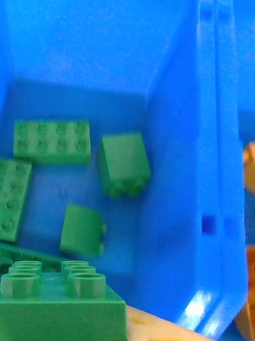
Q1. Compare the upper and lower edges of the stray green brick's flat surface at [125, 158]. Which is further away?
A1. Upper.

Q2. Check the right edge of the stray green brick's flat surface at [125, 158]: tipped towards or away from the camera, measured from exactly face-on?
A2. Away.

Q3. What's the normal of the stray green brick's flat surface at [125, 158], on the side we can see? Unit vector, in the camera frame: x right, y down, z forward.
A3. x=0.22, y=-0.42, z=-0.88

